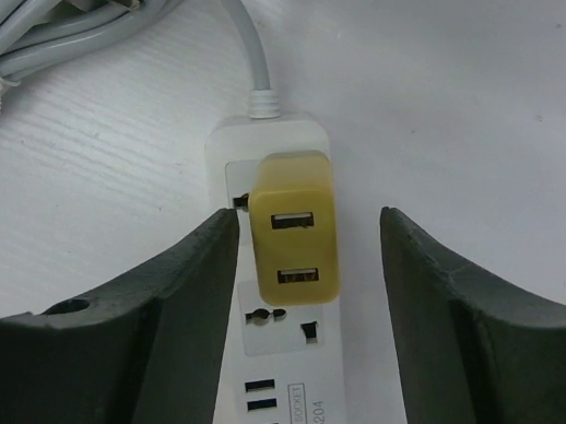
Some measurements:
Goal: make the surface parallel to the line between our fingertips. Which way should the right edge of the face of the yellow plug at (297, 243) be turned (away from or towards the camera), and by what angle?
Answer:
turn it towards the camera by 3 degrees
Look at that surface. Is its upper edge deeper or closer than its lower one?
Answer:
closer
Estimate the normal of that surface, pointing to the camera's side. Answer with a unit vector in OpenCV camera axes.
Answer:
(-0.01, 0.32, -0.95)
